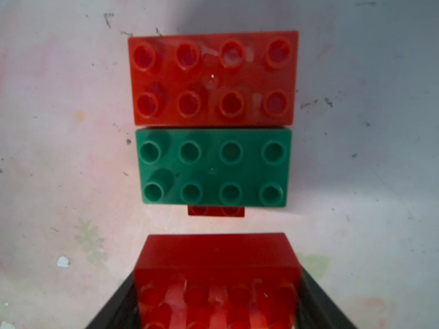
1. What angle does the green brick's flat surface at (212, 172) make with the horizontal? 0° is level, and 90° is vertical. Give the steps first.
Normal (right, down, forward): (-0.03, 0.27, -0.96)
Up: (-0.05, 0.29, -0.95)
Result: 2 degrees
